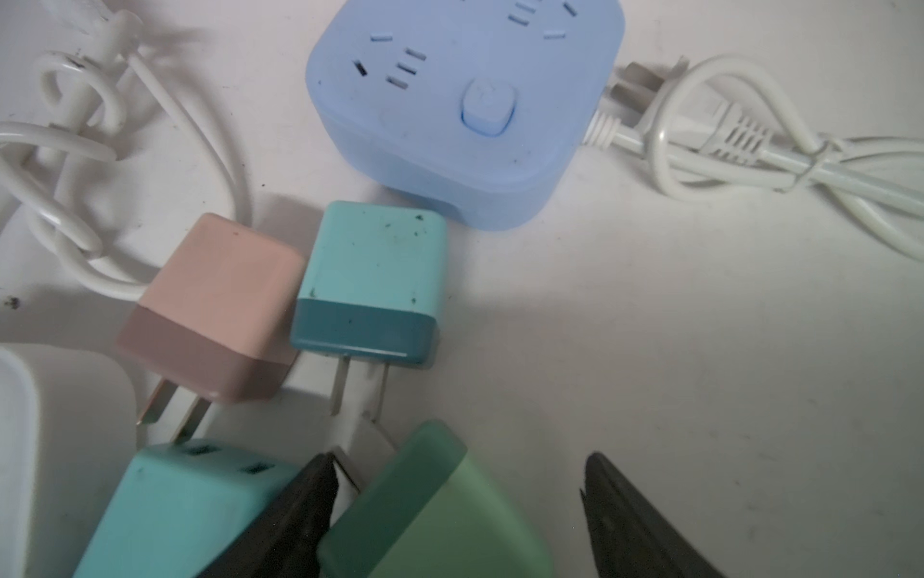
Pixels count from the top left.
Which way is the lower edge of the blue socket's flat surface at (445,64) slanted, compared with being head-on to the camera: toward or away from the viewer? toward the viewer
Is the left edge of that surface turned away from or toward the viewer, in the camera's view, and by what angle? 4 degrees away from the viewer
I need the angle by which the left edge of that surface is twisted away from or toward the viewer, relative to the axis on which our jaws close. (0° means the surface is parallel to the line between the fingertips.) 1 degree away from the viewer
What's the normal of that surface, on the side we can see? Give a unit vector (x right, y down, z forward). (-0.01, -0.23, -0.97)
